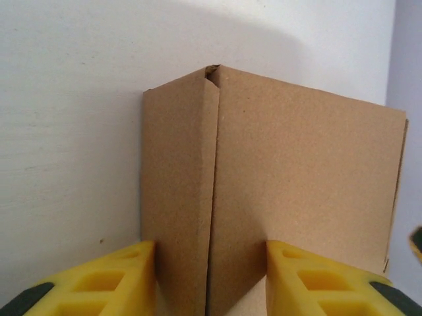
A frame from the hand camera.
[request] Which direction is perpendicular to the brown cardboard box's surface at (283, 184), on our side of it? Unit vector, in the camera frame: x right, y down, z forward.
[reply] [0.58, 0.12, -0.81]
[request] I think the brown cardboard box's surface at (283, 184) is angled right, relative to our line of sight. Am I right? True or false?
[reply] true
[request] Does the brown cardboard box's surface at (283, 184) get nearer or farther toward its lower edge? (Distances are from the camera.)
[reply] farther
